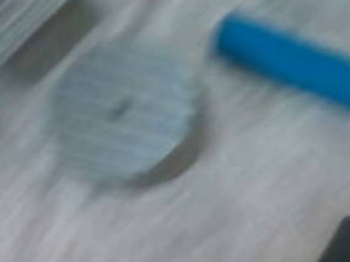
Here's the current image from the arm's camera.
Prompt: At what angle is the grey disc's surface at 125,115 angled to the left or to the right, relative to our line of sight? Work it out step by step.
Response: Normal (right, down, forward): [-0.24, -0.16, -0.96]
Result: 18° left

